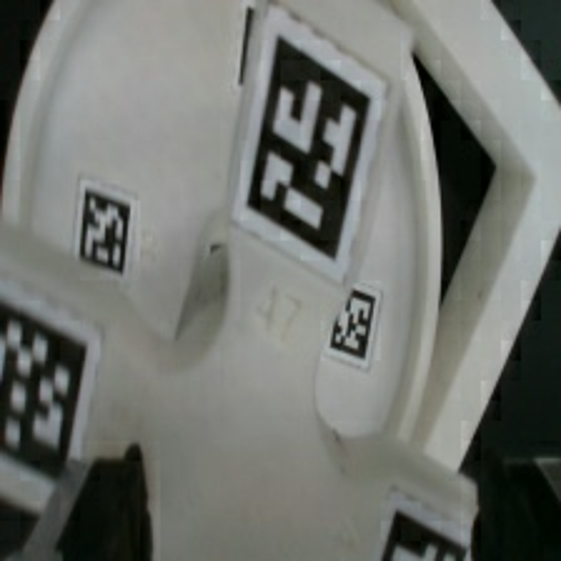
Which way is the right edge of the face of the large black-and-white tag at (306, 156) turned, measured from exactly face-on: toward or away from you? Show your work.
Normal (right, down, forward): [0.08, 0.26, -0.96]
Result: Away from me

